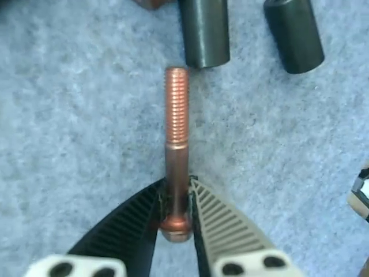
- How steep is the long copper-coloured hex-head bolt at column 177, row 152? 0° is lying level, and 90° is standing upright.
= 6 deg
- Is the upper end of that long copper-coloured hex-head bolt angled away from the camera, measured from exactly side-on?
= Nope
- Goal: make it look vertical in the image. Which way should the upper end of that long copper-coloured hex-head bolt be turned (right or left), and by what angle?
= 0 deg
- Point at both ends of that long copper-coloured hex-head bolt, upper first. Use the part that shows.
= column 177, row 67 and column 178, row 242
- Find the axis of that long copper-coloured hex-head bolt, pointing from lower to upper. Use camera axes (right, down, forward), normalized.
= (0.00, -0.93, -0.36)
